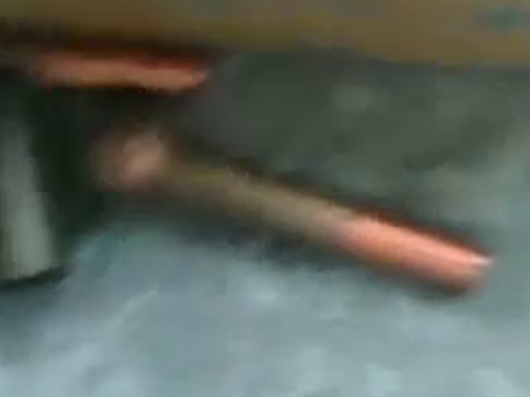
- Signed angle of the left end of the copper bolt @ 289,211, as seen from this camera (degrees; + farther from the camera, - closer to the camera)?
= 3
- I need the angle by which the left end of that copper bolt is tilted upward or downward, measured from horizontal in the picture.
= up by 19°
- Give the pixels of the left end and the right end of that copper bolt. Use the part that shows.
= 94,145 and 484,276
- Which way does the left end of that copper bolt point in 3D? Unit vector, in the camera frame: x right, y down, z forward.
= x=-0.95, y=-0.31, z=0.08
